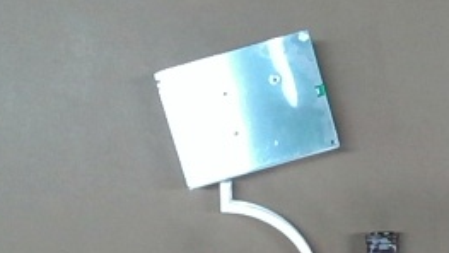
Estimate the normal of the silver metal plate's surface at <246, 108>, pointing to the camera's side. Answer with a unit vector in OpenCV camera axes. (-0.08, 0.00, -1.00)
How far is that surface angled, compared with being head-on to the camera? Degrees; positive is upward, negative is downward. 2
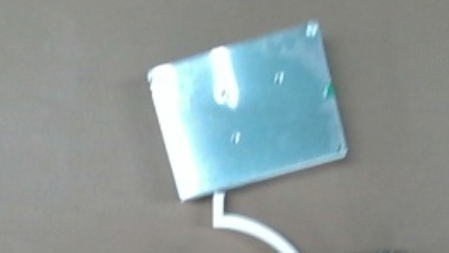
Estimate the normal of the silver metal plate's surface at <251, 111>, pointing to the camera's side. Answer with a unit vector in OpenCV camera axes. (0.01, -0.08, -1.00)
